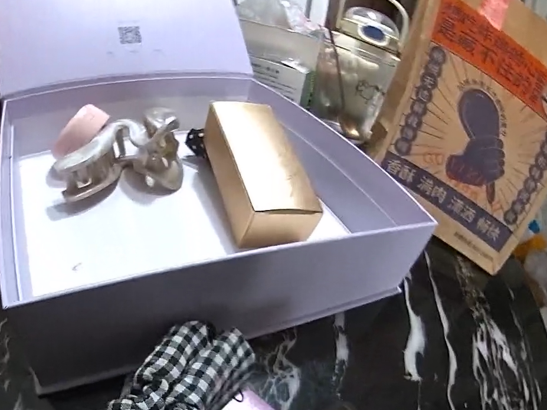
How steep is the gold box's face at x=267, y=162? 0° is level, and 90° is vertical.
16°.
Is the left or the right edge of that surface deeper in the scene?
Right.
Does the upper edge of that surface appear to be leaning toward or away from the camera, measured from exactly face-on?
Away.
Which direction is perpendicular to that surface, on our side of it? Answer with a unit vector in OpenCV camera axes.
x=0.26, y=-0.62, z=-0.74
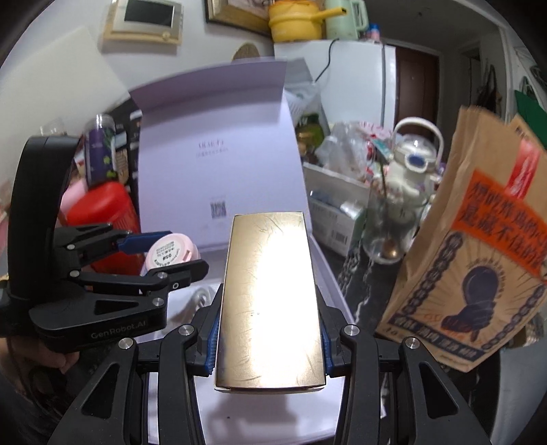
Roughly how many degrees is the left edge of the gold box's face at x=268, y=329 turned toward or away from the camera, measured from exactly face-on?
Away by 4°.
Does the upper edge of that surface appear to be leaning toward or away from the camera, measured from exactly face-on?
Away.
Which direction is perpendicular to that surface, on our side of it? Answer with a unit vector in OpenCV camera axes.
x=-0.05, y=-0.71, z=-0.70
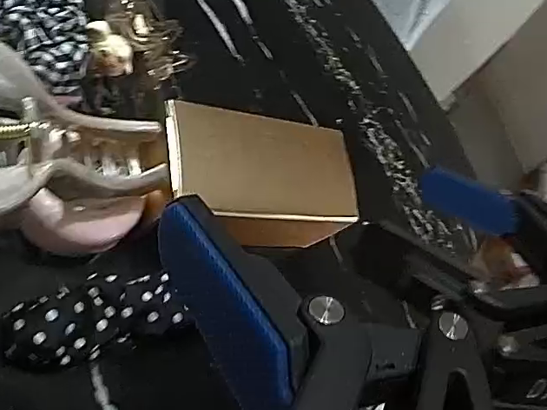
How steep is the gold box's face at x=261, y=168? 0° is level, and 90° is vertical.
2°.
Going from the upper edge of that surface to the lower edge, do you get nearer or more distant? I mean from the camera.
Nearer.
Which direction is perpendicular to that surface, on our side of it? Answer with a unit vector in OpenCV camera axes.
x=0.64, y=-0.32, z=-0.70
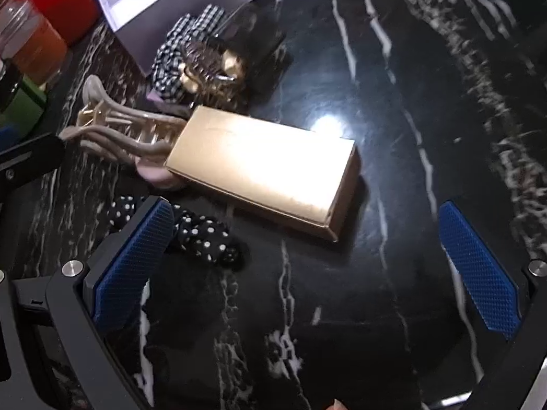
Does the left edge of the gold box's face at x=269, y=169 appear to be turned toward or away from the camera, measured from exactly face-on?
Away.
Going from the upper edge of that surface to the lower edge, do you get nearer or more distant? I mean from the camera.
Nearer.
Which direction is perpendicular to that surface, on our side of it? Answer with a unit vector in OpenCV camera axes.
x=-0.32, y=-0.28, z=-0.90
